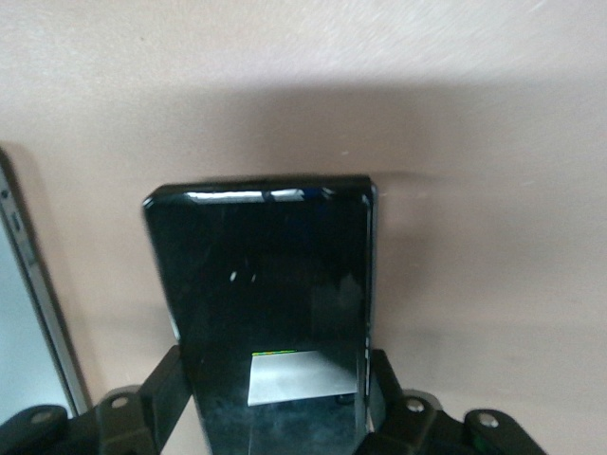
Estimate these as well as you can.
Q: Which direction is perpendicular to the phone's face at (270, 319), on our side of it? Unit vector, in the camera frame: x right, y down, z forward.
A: (-0.05, 0.41, -0.91)
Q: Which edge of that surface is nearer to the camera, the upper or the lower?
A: Upper.
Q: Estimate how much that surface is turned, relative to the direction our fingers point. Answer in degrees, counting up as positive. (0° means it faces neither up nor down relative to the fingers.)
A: -18
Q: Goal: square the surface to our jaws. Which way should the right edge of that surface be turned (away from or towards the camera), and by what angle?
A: Turn it 3 degrees away from the camera.
